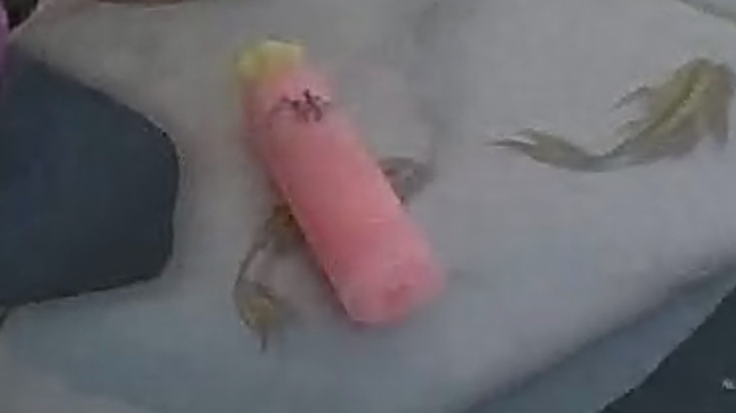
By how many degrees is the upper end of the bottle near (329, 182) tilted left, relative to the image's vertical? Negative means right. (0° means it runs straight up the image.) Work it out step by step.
Ends: upper (246, 51); lower (412, 315)
Result: 32

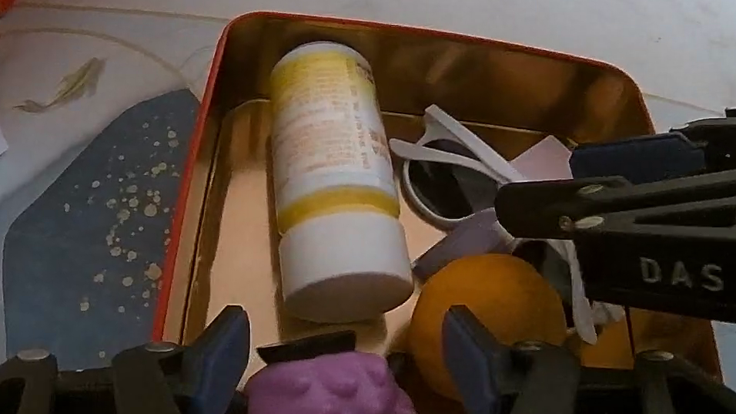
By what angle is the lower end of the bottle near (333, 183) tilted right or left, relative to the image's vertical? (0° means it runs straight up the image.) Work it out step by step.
Ends: lower (350, 323); upper (317, 42)
Result: 7° right

